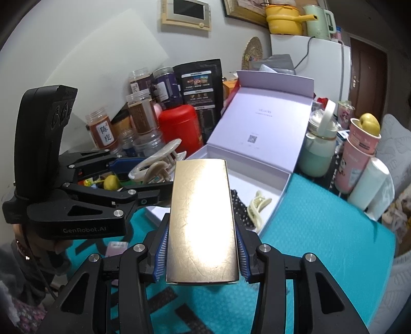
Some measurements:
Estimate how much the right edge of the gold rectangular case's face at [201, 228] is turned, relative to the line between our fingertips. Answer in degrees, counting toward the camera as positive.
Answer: 5
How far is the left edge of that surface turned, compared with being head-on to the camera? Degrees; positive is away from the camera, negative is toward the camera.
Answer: 5
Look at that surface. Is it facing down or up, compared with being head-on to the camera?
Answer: up
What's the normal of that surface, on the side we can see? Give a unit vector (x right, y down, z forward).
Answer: [-0.06, -0.67, -0.74]
